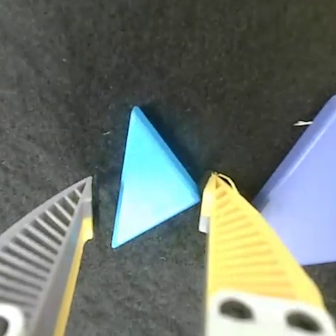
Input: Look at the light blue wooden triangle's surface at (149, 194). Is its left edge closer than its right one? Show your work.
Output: Normal (right, down, forward): x=-0.16, y=0.42, z=-0.89
Result: no
